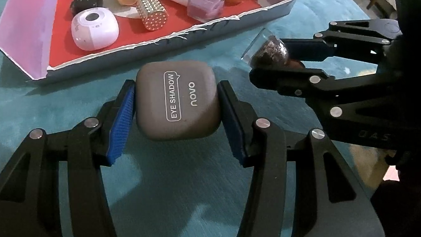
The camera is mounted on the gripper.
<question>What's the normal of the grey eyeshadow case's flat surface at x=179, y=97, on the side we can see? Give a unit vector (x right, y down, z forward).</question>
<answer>(0.19, -0.21, -0.96)</answer>
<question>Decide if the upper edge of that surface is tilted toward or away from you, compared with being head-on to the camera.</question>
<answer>away</answer>
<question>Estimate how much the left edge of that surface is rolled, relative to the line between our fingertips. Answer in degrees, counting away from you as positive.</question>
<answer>-1</answer>
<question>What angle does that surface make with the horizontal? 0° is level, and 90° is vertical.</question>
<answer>4 degrees</answer>
